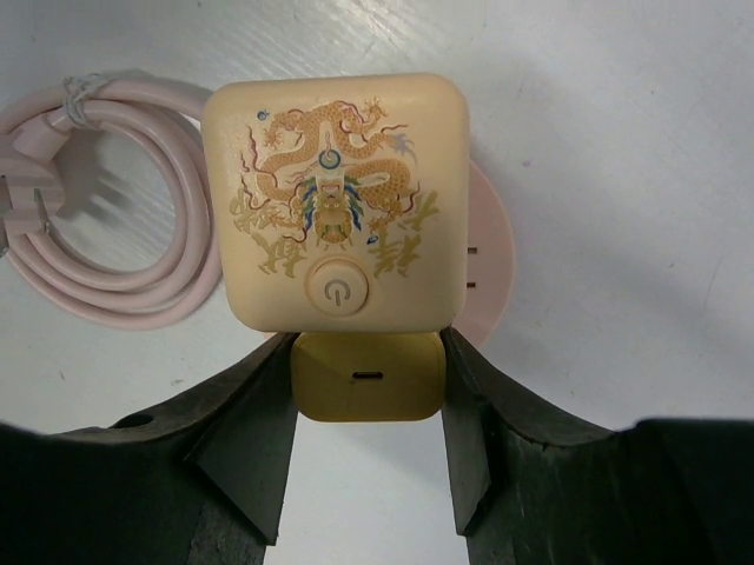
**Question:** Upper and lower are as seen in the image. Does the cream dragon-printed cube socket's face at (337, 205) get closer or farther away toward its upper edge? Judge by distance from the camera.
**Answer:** closer

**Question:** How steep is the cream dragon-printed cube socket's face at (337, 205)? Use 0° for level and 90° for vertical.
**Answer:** 3 degrees

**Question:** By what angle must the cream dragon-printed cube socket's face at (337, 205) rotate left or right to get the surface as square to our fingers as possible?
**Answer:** turn it right by 1 degree

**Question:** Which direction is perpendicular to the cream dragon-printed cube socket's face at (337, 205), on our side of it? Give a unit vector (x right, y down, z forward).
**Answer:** x=-0.04, y=0.34, z=-0.94

